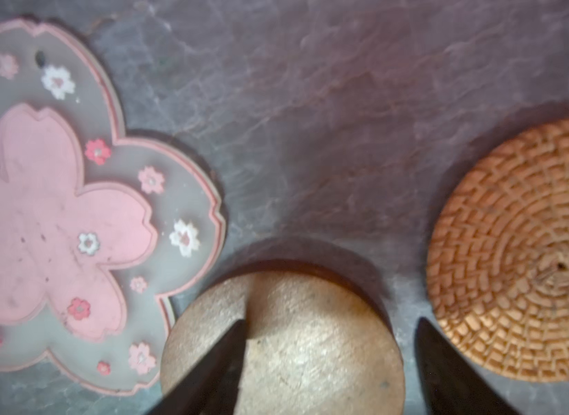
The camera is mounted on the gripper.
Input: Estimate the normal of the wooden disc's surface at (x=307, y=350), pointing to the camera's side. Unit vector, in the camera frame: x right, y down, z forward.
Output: (-0.21, 0.20, -0.96)
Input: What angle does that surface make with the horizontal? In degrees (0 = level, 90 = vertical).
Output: 1°.
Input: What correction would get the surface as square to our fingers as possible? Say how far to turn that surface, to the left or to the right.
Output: Turn it 2° right.
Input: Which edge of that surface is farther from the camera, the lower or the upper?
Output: Lower.
